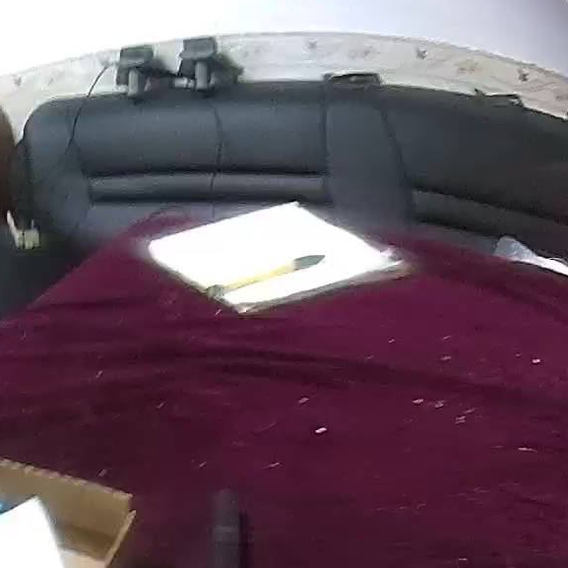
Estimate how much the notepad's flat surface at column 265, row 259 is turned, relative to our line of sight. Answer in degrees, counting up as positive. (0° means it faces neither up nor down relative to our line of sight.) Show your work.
Normal (right, down, forward): (-0.02, -0.90, -0.44)
Result: 66
